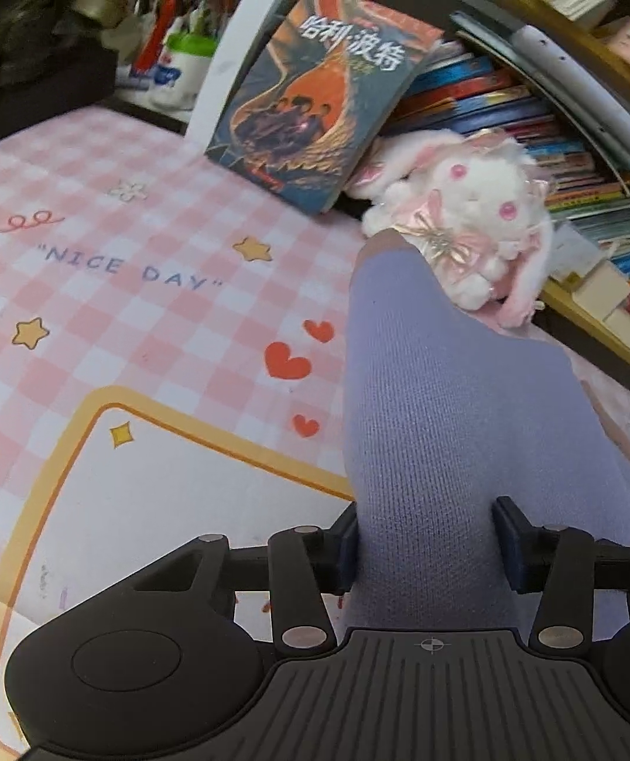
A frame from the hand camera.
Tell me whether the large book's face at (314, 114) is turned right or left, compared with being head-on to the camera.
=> Left.
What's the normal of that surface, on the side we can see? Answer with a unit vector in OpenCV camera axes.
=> x=-0.37, y=0.35, z=-0.86
